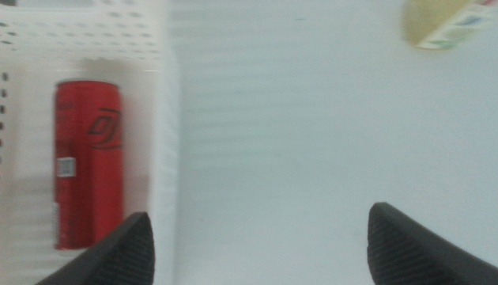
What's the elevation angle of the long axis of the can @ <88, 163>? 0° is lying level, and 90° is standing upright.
7 degrees
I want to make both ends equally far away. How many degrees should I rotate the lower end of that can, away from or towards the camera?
turn it 3 degrees away from the camera
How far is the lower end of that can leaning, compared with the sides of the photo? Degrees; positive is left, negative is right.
-1
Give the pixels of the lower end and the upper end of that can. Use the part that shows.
<89, 247> and <86, 80>
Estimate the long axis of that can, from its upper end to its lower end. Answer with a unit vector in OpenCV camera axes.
[0.06, 0.99, -0.08]
